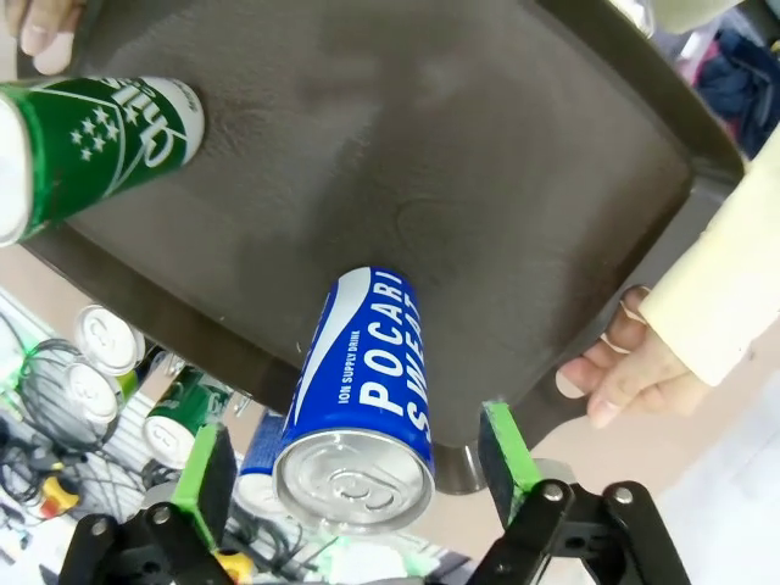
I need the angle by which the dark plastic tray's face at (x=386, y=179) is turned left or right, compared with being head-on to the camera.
0°.

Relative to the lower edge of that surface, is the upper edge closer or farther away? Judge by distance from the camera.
Closer.

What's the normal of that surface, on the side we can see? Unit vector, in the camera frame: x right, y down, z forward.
[0.00, 0.41, -0.91]

